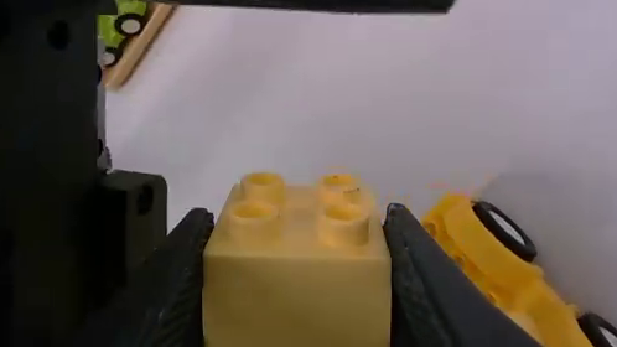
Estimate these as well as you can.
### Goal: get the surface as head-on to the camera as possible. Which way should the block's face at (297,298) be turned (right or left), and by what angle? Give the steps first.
Normal (right, down, forward): (0.00, 0.35, -0.94)
Result: Turn it right by 2 deg.

